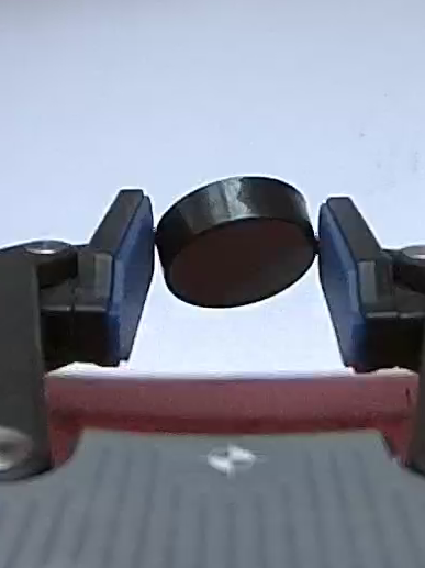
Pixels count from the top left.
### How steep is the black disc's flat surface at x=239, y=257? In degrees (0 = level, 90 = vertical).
73°.

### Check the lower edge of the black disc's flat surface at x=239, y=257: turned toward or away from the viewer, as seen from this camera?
Away.

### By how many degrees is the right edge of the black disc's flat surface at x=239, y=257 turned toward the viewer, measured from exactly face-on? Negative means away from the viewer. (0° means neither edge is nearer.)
-5

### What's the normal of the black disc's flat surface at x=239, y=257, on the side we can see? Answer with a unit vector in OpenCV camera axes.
x=0.04, y=0.69, z=-0.72

